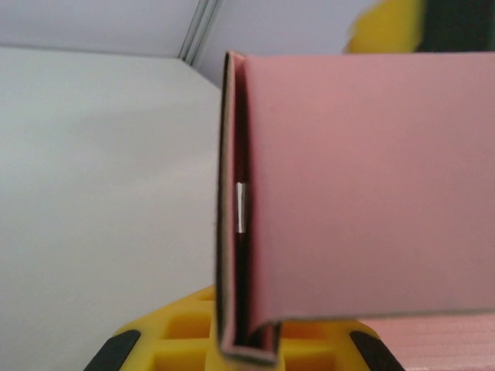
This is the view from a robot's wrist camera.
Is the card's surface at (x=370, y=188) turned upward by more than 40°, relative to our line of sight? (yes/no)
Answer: no
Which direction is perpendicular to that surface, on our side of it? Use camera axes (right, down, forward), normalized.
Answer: [-0.01, -0.45, -0.89]
